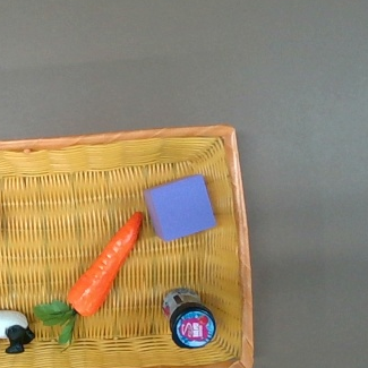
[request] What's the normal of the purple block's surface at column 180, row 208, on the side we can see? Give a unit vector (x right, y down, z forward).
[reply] x=0.19, y=-0.03, z=-0.98
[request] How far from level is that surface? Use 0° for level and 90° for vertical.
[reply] 2°
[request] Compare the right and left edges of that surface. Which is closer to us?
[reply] Left
